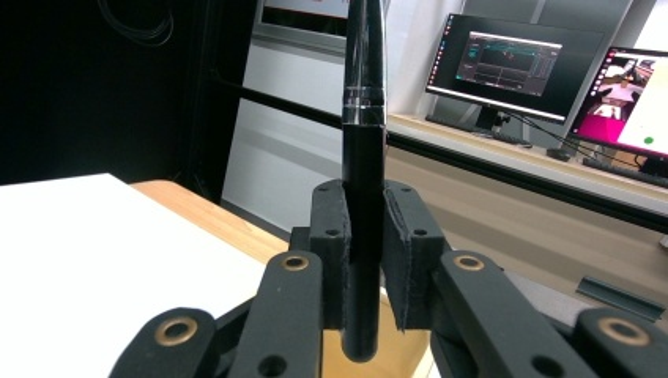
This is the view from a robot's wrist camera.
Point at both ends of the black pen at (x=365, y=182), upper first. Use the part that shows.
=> (x=366, y=0) and (x=364, y=361)
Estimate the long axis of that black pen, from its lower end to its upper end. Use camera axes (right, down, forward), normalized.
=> [-0.01, -0.99, -0.14]
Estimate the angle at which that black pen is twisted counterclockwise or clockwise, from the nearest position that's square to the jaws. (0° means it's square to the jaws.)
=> 1 deg counterclockwise
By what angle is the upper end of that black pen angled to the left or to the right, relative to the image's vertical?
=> 0 deg
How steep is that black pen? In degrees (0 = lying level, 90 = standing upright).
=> 73 deg
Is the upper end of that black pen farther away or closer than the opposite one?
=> Closer
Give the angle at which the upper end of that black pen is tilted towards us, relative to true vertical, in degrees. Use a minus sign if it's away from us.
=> -8
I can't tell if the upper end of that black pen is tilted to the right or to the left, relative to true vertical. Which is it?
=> To the left
